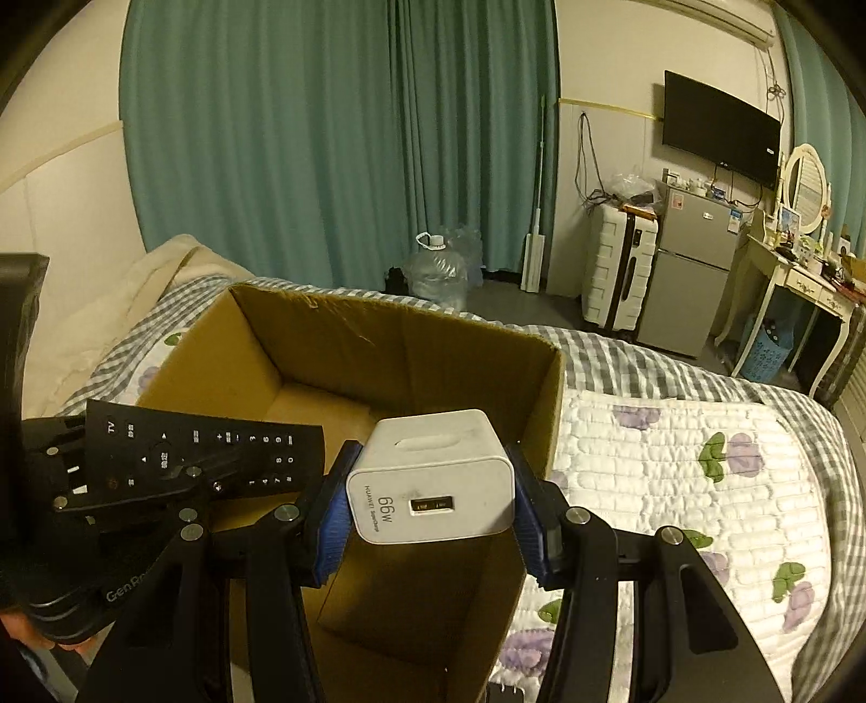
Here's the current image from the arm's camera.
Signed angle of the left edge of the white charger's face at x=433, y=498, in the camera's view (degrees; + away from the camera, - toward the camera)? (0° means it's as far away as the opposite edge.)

1

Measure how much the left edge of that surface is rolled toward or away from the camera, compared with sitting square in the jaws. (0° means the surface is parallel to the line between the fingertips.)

1° away

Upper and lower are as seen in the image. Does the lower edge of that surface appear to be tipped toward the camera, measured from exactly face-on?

no

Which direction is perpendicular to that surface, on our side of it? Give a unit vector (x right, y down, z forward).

x=-0.01, y=0.08, z=-1.00

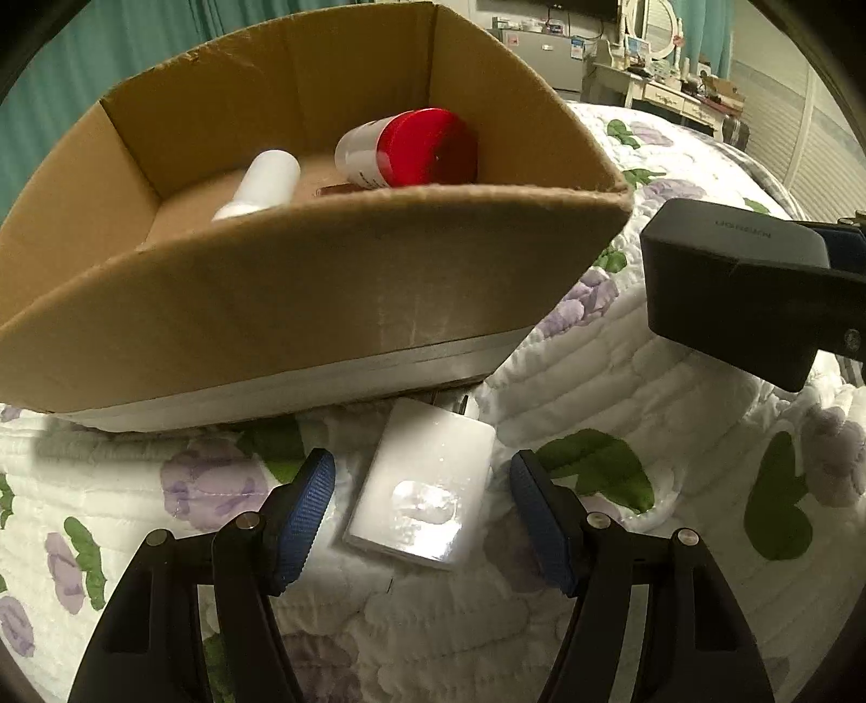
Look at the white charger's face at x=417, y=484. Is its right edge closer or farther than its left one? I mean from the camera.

farther

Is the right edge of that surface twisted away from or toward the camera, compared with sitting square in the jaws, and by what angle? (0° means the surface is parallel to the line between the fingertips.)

8° away

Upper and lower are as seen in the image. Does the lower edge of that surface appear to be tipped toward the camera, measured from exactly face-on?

yes

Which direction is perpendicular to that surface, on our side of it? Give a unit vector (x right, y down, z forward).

x=0.19, y=-0.61, z=-0.77

